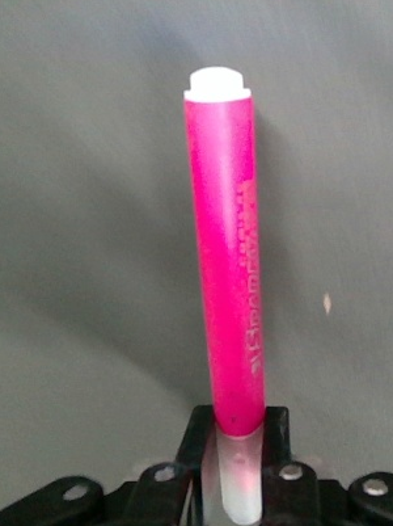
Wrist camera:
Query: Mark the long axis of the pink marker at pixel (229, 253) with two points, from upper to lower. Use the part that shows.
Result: (216, 67) and (243, 436)
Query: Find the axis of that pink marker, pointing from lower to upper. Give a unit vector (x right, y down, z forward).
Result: x=-0.09, y=-0.91, z=-0.40
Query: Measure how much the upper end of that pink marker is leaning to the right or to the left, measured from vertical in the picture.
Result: Left by 4 deg.
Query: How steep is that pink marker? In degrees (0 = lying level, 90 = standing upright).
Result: 3 deg.
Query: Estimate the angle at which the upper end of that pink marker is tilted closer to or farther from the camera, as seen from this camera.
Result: Closer by 26 deg.
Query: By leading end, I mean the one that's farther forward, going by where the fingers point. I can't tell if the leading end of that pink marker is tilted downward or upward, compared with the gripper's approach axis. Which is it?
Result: Down.
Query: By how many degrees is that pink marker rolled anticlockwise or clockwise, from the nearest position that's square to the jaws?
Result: Anticlockwise by 1 deg.
